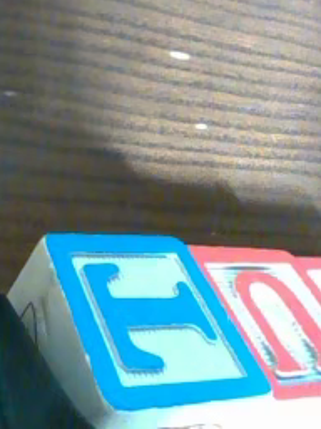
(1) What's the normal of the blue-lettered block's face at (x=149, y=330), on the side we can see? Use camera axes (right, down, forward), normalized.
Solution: (0.52, -0.59, -0.61)
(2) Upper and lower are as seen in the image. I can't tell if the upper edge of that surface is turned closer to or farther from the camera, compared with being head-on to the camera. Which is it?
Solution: farther from the camera
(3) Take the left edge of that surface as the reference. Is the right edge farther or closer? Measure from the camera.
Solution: farther
